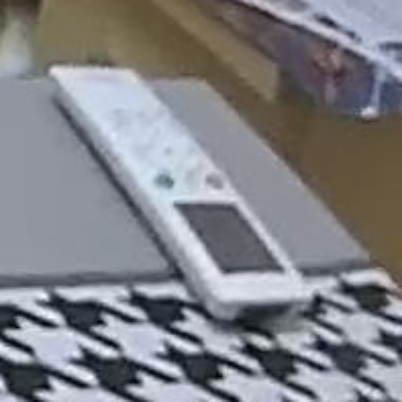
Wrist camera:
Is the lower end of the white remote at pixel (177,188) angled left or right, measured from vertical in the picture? right
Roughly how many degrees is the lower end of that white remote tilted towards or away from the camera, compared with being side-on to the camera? 48° towards
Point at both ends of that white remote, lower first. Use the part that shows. (282,327) and (64,54)
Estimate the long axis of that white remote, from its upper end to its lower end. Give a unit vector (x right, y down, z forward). [0.47, 0.52, -0.71]
